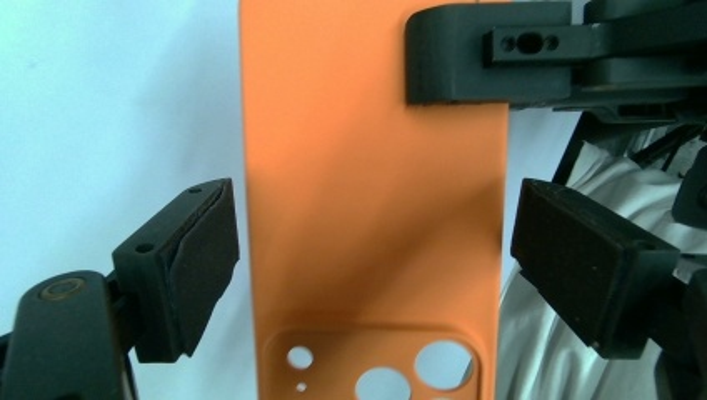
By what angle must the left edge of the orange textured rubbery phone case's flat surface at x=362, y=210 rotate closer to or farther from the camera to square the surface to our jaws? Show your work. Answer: Normal (right, down, forward): [-0.04, 0.11, -0.99]
Line between the fingertips: [1.00, 0.01, 0.00]
Result: turn it closer to the camera by 2°
